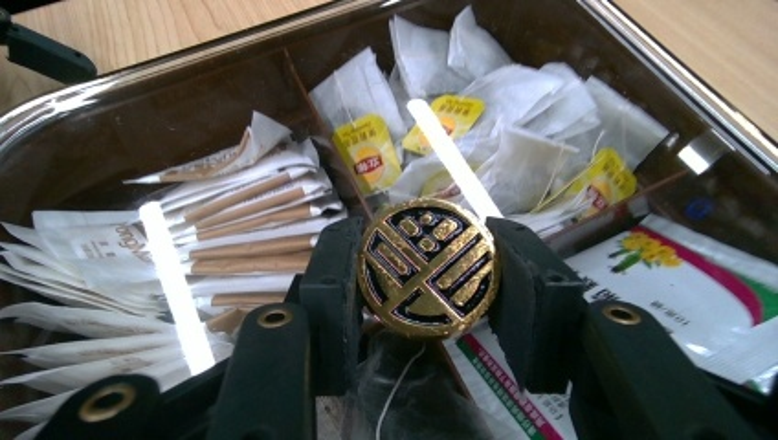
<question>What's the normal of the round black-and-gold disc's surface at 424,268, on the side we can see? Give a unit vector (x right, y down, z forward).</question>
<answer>[-0.09, -0.48, -0.87]</answer>
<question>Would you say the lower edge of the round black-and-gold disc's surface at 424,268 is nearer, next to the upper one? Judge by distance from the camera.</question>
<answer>yes</answer>
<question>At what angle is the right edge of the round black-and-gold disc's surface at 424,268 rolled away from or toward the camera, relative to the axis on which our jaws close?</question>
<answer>6° toward</answer>
